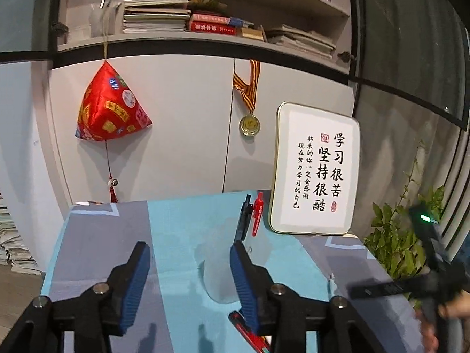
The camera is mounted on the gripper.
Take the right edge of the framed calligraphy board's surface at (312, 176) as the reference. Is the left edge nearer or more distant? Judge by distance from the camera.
nearer

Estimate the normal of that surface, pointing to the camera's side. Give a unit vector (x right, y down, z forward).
[0.11, 0.04, -0.99]

